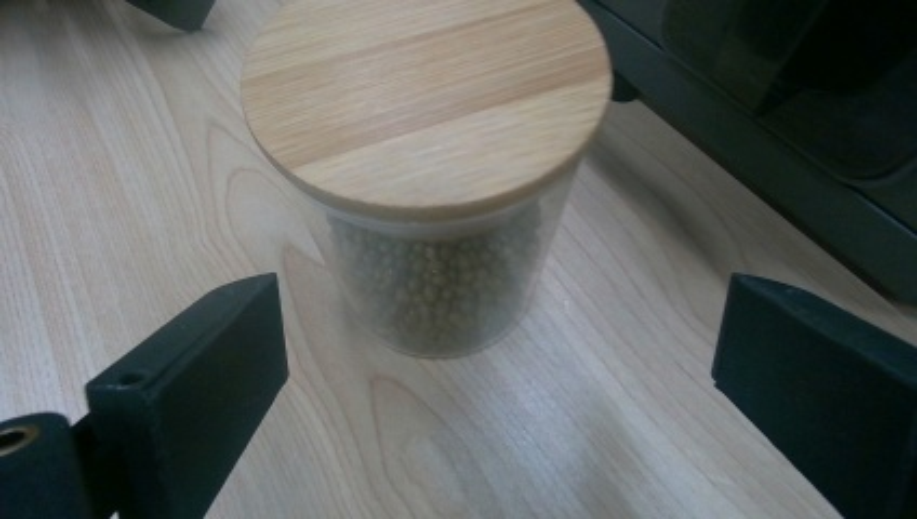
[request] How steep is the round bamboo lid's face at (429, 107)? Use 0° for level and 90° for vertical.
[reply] 1°
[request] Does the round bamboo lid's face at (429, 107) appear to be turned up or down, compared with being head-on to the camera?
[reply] up
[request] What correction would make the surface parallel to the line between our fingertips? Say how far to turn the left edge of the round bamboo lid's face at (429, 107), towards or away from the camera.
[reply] turn it 2° towards the camera
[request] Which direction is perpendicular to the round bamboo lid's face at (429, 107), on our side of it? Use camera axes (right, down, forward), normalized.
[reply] [-0.03, -0.45, -0.89]
